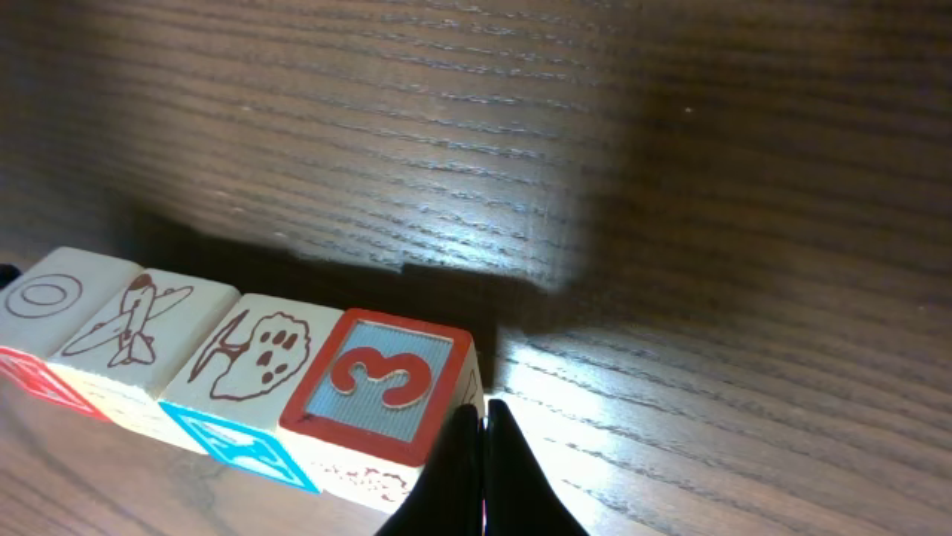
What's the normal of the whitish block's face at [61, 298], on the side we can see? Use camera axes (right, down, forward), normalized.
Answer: [-0.04, -0.60, -0.80]
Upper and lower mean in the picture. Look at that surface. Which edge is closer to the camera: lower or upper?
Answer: lower
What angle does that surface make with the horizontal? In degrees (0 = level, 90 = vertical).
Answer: 55 deg
